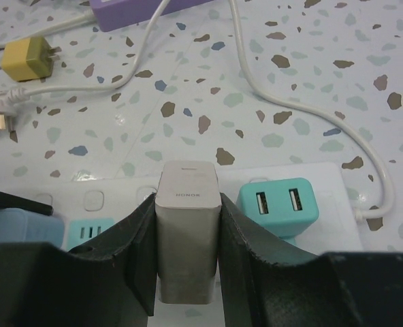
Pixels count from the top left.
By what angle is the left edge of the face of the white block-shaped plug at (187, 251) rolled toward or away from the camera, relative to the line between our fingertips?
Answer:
2° toward
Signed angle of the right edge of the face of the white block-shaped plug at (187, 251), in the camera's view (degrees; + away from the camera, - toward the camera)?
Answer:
1
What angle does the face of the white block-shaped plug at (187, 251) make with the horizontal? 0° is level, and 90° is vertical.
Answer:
48°
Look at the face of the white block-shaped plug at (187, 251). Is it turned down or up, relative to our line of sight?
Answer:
down
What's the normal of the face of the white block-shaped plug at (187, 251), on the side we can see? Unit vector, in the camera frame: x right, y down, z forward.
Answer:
(0.07, 0.37, -0.93)
